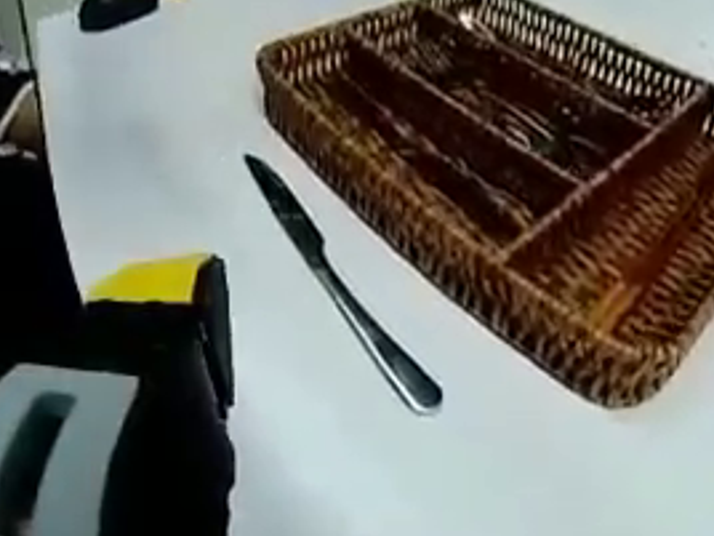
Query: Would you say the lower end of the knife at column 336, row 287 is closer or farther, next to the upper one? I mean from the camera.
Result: closer
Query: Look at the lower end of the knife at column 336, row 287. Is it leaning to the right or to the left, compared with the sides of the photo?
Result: right
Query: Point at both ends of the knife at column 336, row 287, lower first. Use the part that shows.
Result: column 434, row 412 and column 253, row 151
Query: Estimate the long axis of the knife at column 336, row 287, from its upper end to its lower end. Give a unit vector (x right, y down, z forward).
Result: x=0.47, y=0.67, z=-0.58
